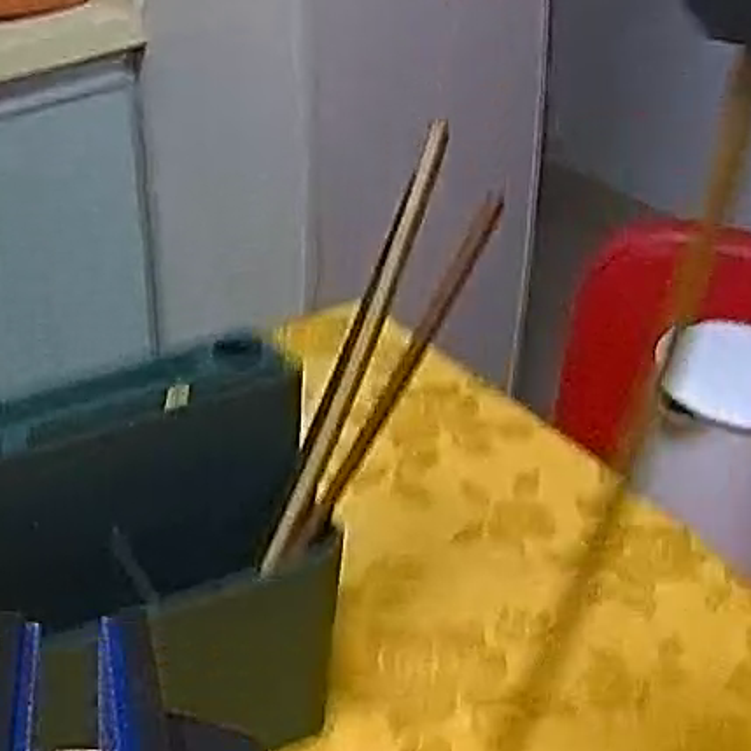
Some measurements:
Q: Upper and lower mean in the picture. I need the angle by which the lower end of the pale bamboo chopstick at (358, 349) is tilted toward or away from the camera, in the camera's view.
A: 0 deg
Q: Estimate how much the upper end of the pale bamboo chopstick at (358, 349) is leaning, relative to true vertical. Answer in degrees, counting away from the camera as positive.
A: 31
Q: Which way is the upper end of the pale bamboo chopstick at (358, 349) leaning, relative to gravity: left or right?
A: right
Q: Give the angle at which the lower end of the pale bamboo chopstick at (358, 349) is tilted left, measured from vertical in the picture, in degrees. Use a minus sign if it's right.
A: 21
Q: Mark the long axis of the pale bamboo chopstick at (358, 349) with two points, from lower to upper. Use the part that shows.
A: (265, 573) and (442, 121)
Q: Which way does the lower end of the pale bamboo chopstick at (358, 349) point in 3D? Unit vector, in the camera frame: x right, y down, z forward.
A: x=-0.37, y=0.93, z=0.02
